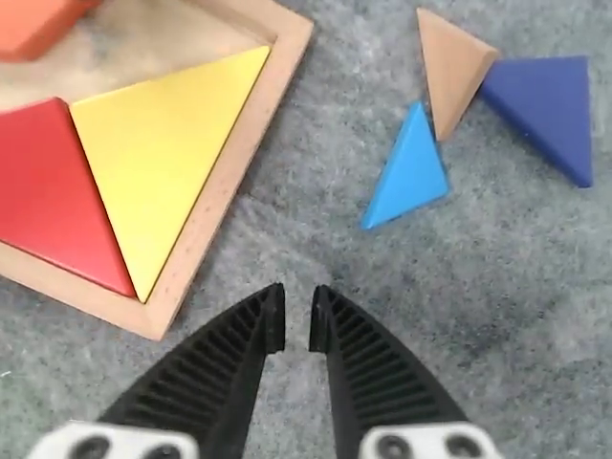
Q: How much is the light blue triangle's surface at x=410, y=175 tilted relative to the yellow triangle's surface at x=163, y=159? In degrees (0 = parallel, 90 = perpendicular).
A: 4°.
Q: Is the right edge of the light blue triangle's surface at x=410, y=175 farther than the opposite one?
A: Yep.
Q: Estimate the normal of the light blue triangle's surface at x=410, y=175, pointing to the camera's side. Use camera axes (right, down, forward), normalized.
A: x=0.13, y=0.09, z=-0.99
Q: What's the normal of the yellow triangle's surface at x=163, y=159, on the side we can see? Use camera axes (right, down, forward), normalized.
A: x=0.09, y=0.02, z=-1.00
